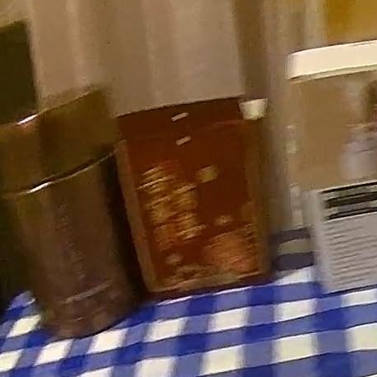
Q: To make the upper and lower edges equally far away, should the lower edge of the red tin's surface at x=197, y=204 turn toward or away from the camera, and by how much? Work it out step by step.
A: Normal (right, down, forward): [-0.15, 0.34, -0.93]
Result: turn it toward the camera by 22°
